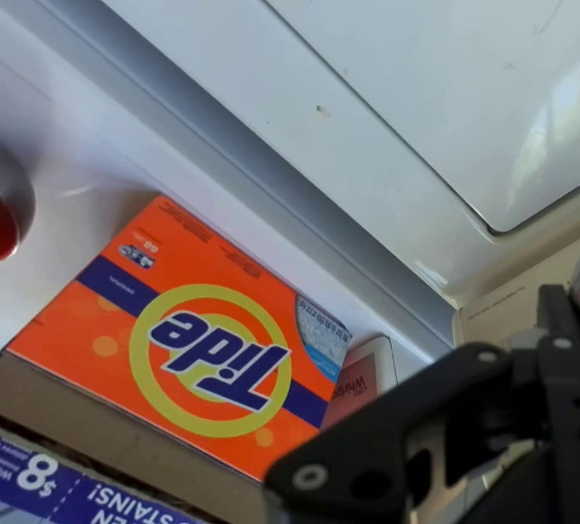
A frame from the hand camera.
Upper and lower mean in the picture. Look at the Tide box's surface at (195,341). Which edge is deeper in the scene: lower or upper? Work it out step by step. Normal (right, down, forward): (0.57, -0.46, -0.68)
Result: Upper.
